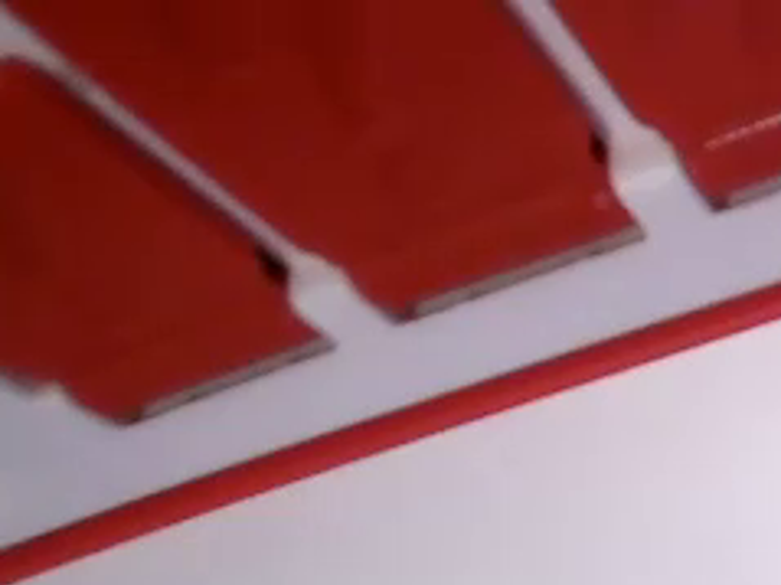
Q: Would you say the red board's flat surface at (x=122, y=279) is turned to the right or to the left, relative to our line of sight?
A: to the left
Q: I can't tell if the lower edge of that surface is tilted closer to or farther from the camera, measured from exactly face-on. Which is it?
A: farther from the camera
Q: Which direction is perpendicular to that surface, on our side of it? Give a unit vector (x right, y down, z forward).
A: [-0.08, 0.74, -0.66]
